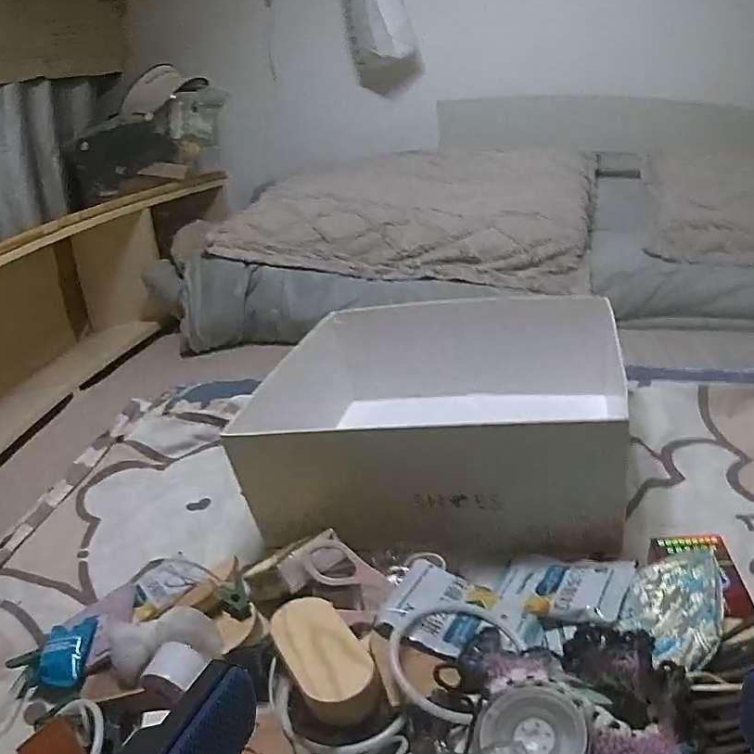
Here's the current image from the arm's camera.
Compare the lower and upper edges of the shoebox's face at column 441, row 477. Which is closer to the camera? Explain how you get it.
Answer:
Normal (right, down, forward): (-0.27, 0.44, -0.85)
Result: Upper.
